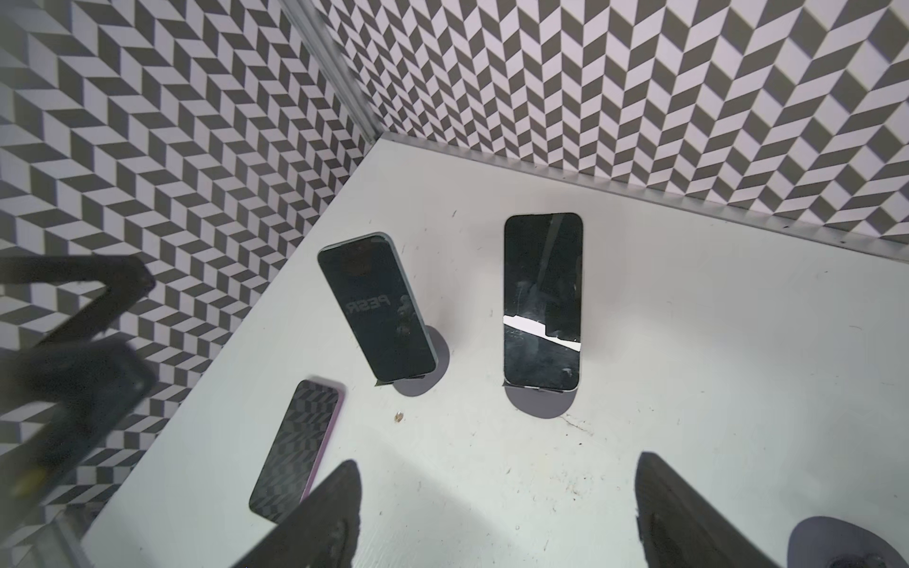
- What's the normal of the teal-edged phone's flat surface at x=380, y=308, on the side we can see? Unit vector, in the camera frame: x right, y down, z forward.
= (-0.10, 0.41, -0.90)
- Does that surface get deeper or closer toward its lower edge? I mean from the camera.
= Deeper.
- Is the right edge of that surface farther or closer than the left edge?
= Closer.
